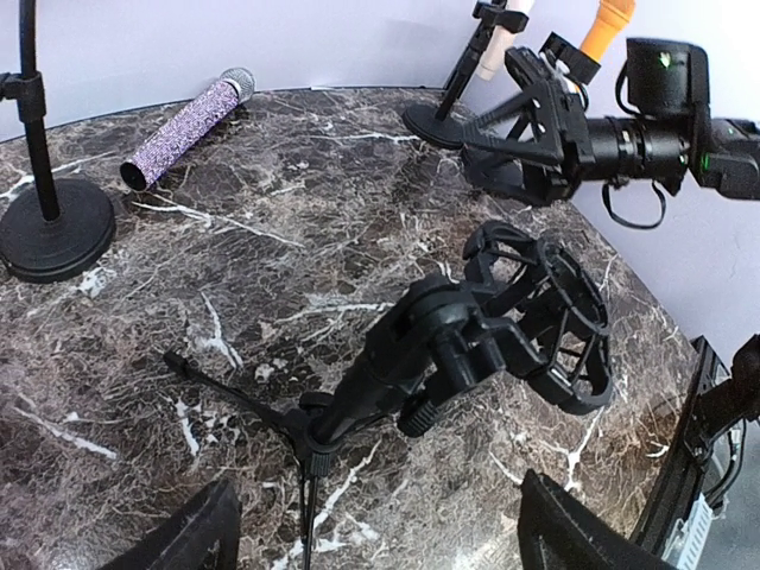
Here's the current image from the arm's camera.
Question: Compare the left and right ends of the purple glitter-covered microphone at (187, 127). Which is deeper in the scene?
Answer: the right end

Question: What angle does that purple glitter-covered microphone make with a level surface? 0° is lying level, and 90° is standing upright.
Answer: 3°

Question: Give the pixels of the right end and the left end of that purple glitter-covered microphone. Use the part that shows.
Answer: (251, 75) and (127, 184)

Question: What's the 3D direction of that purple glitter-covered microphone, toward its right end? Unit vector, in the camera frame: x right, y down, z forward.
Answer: x=0.23, y=-0.74, z=0.64

